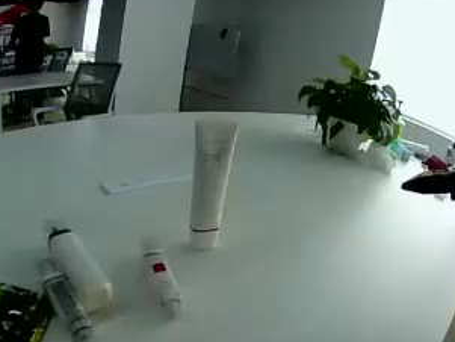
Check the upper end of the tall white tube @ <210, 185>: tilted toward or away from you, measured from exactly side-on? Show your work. Ends: upper <217, 120>; lower <202, 249>
Axis, lower to upper (right, down, forward): x=0.13, y=-0.94, z=-0.32
Result: toward me
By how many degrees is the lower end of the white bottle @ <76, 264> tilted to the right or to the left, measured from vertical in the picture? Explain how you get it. Ends: lower <105, 306>; upper <50, 220>
Result: to the right by 33°
